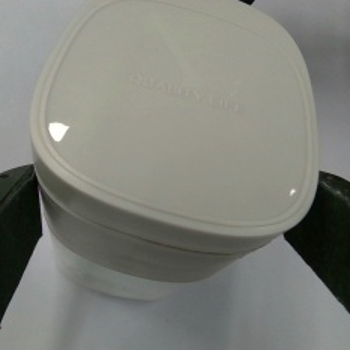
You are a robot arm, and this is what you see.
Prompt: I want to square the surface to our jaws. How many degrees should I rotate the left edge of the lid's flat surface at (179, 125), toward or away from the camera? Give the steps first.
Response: Normal (right, down, forward): x=0.22, y=-0.40, z=-0.89
Line between the fingertips: x=0.99, y=0.00, z=0.13
Result: turn it away from the camera by 6°

